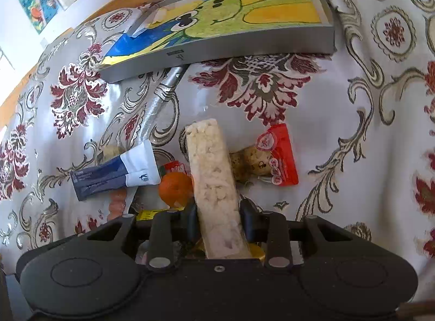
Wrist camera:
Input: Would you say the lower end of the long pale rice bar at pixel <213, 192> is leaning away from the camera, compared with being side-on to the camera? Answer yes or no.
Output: No
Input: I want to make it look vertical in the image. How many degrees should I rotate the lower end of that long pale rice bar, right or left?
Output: Turn it left by 12°
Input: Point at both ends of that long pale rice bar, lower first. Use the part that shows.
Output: <229, 262> and <199, 121>
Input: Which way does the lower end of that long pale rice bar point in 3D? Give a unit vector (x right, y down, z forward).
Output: [0.19, 0.84, -0.51]
